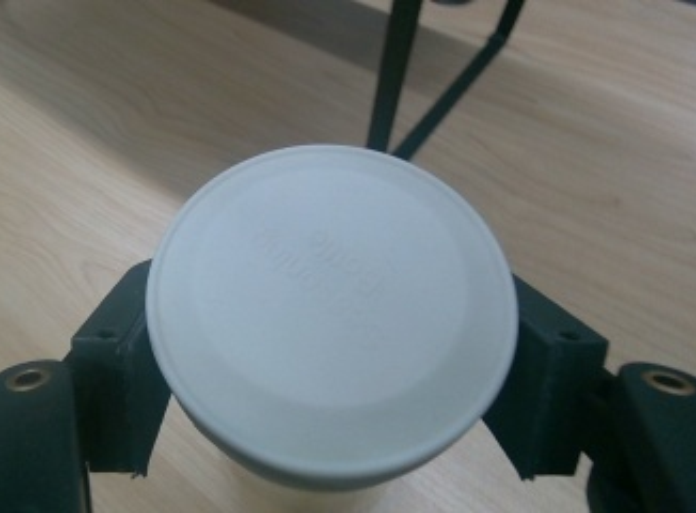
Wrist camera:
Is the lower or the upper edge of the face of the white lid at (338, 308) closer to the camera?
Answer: The lower edge
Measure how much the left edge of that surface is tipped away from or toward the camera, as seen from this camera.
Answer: 7° toward the camera
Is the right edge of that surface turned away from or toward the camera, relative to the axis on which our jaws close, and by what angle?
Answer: 1° toward the camera
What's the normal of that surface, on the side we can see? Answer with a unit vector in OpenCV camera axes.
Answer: (0.13, -0.51, -0.85)
